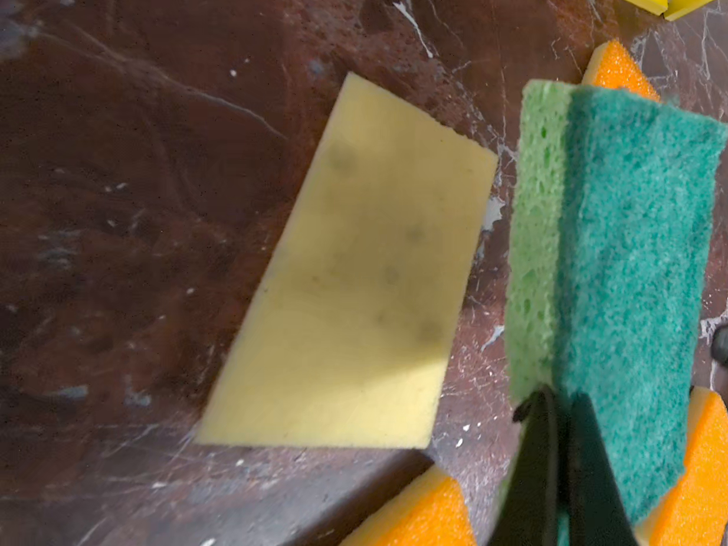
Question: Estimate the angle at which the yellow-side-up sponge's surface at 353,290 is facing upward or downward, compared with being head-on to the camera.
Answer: down by 2°

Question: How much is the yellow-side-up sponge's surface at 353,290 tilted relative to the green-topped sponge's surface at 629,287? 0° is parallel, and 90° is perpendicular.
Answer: 15°

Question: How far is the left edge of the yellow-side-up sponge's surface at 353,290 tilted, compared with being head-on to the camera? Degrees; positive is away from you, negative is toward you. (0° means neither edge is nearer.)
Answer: -17

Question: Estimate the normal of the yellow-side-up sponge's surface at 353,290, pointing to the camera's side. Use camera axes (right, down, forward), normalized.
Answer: x=0.31, y=0.01, z=-0.95

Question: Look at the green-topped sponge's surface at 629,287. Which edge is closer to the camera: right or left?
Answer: left

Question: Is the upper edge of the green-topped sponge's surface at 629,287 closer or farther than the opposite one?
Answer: closer

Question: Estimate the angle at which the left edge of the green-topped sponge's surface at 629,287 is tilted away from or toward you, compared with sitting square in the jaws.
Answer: toward by 44°

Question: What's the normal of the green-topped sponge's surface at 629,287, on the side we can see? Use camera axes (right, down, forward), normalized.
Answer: x=0.32, y=0.26, z=-0.91

